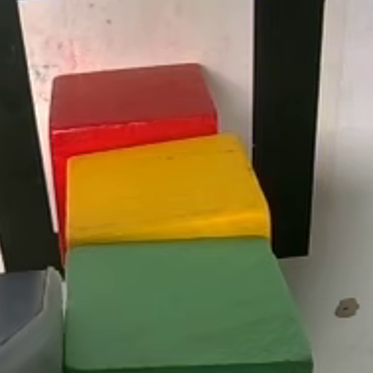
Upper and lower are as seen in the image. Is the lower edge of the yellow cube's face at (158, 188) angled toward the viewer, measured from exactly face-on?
Yes.
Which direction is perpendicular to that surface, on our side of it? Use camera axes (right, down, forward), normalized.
(-0.06, -0.91, -0.40)
